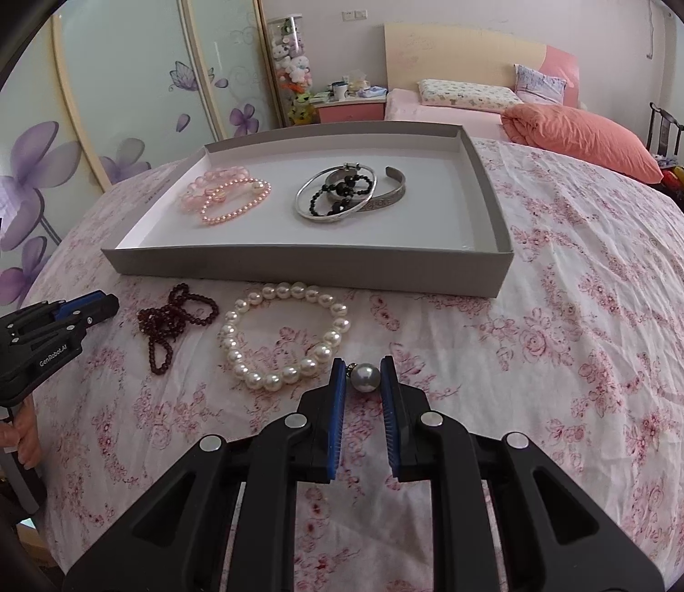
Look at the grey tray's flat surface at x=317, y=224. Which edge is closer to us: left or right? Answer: right
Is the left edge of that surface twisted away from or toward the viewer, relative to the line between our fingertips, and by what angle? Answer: 5 degrees away
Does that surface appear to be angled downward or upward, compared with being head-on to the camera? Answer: up
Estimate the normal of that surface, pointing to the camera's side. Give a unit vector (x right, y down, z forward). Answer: (-0.14, -0.59, -0.80)
